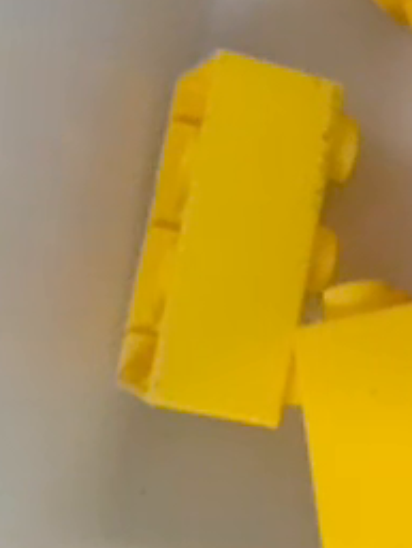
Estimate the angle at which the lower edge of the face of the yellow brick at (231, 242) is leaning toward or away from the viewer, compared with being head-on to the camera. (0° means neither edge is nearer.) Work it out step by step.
Normal (right, down, forward): (0.10, 0.00, -1.00)
Result: 1 degree toward
